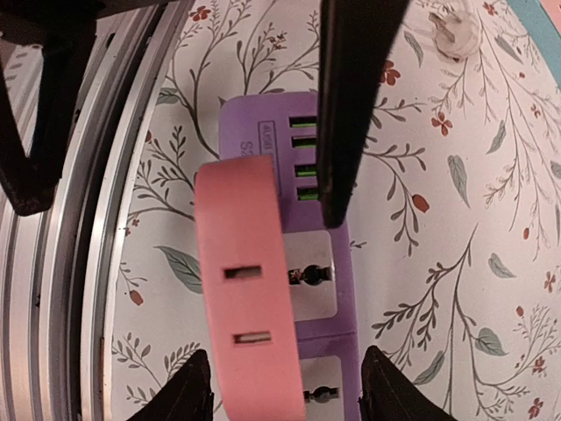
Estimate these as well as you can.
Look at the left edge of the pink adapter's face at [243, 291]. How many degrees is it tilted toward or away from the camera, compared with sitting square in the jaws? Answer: 1 degree toward the camera
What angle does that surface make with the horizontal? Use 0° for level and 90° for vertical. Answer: 1 degree
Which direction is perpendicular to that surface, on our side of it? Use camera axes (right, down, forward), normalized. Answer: [0.01, -0.19, -0.98]
